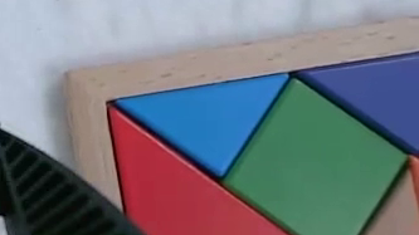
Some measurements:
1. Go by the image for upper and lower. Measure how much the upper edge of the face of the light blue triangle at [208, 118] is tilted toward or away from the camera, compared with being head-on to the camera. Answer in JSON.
{"direction": "away", "degrees": 4}
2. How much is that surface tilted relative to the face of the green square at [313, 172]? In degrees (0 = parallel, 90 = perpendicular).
2°
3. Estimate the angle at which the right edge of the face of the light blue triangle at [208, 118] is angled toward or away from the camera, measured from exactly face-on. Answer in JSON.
{"direction": "away", "degrees": 16}
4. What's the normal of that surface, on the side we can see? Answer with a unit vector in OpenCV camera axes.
(0.28, -0.07, -0.96)
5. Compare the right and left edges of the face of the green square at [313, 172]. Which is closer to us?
left
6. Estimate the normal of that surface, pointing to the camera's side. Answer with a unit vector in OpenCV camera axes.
(0.27, -0.04, -0.96)
